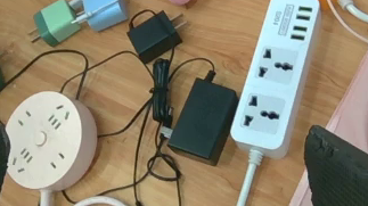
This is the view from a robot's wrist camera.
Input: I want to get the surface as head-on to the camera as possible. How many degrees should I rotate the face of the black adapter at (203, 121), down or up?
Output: Turn it down by 19°
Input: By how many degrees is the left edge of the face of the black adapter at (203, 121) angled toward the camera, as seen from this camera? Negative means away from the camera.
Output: -12
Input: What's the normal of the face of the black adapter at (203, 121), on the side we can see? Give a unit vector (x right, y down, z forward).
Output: (-0.24, -0.36, -0.90)
